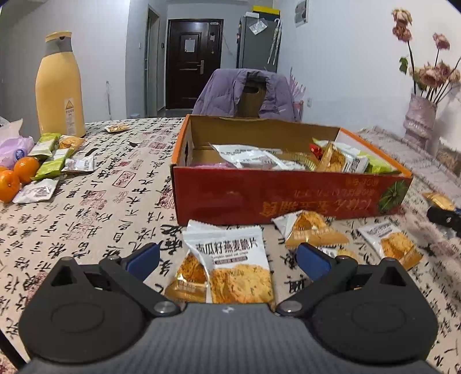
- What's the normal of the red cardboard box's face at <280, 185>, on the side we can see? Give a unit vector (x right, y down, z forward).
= (0.11, 0.57, -0.82)
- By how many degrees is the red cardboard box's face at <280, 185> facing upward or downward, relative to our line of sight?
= down by 36 deg
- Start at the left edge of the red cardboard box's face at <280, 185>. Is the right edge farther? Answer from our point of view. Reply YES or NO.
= YES
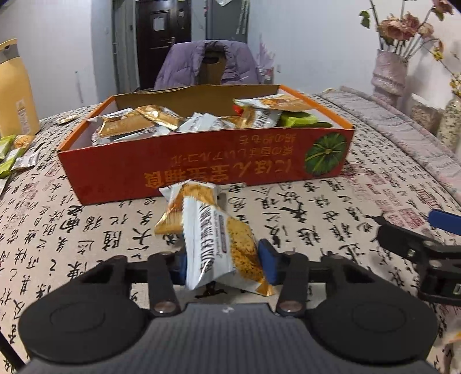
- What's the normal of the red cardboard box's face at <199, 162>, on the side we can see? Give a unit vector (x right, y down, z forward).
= (0.21, 0.66, -0.72)
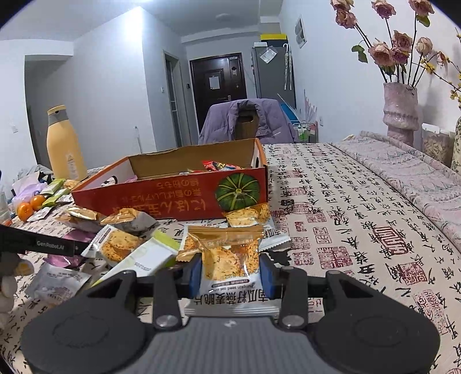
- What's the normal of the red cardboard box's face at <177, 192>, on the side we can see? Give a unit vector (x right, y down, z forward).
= (-0.05, 0.43, -0.90)
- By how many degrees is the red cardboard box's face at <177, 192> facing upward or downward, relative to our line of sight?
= down by 28 deg
